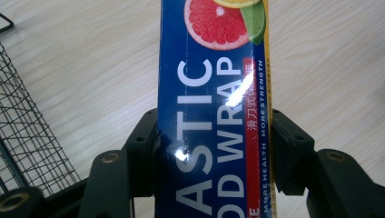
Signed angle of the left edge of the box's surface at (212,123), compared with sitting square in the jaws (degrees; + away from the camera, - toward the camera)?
3
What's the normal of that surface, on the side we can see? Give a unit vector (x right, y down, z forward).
x=-0.05, y=-0.15, z=-0.99
